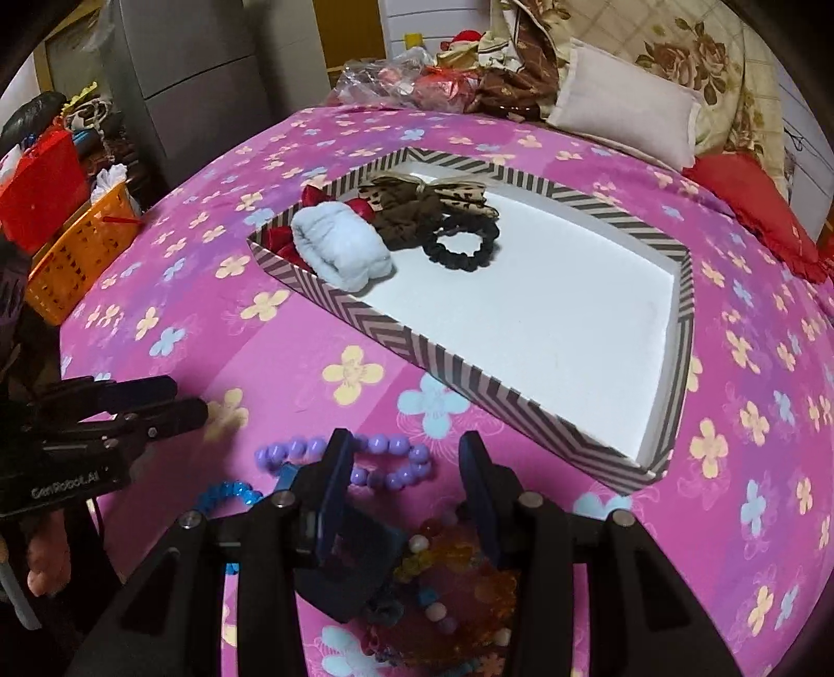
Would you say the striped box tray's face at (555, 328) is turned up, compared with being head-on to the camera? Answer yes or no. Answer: Yes.
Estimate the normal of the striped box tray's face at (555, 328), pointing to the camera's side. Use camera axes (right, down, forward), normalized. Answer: x=-0.08, y=-0.60, z=-0.80
